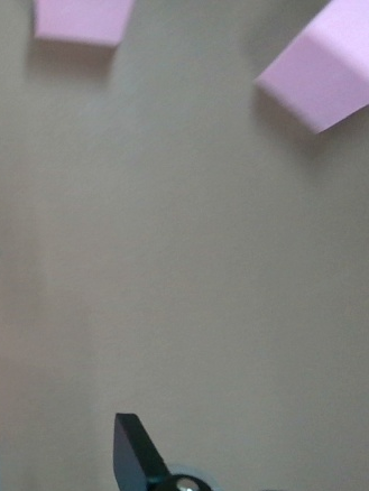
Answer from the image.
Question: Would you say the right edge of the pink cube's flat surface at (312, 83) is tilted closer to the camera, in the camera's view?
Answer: Yes.

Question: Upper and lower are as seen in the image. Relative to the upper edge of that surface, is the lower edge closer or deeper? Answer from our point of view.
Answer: Deeper.

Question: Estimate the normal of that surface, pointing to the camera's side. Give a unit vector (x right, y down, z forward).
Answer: x=-0.70, y=0.69, z=-0.19

